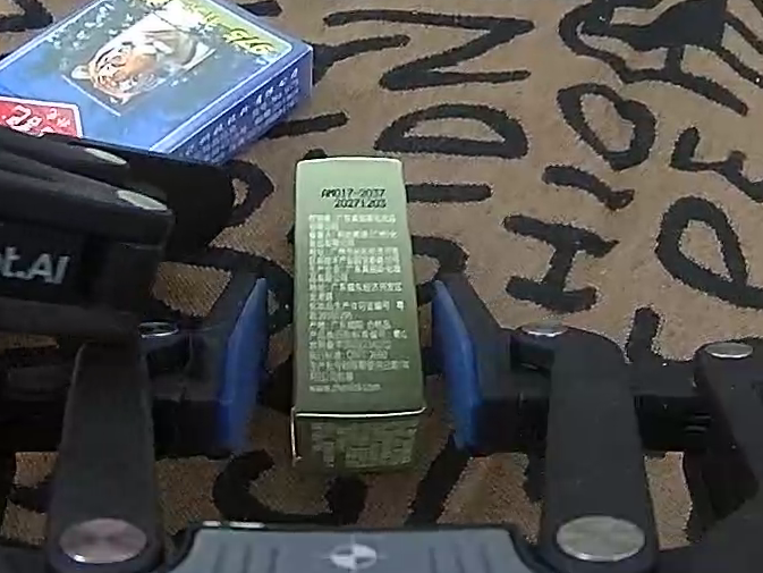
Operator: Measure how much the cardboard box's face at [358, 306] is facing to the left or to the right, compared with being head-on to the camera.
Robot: 0 deg
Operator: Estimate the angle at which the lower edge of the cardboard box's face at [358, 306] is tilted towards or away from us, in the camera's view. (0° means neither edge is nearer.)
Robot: 33 deg towards us
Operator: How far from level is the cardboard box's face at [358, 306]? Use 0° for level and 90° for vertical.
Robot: 2 deg
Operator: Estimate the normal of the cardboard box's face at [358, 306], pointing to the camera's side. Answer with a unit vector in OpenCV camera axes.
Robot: x=0.02, y=-0.56, z=-0.83
